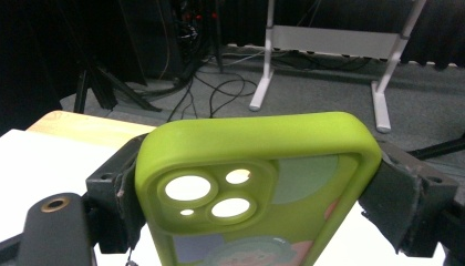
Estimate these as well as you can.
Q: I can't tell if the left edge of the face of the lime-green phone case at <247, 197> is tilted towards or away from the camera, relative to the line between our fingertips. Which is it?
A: towards
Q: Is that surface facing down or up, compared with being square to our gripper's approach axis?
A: down
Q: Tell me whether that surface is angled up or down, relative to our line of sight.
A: down
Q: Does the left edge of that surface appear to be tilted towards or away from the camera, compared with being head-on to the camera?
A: towards
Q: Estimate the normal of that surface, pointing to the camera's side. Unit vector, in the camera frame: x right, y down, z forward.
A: [0.15, 0.59, -0.79]
